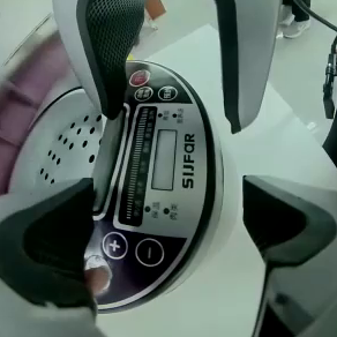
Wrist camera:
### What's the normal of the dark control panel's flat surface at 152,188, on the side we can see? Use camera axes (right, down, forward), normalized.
x=-0.12, y=-0.22, z=-0.97

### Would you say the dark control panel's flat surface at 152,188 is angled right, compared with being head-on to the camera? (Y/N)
N

